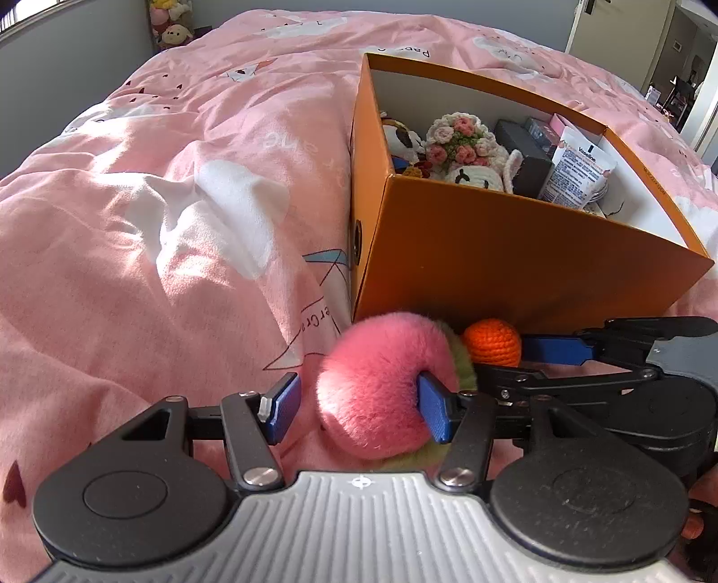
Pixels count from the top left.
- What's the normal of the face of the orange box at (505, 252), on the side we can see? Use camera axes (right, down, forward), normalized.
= [0.02, 0.80, -0.60]
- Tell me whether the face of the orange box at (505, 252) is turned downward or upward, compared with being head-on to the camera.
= downward
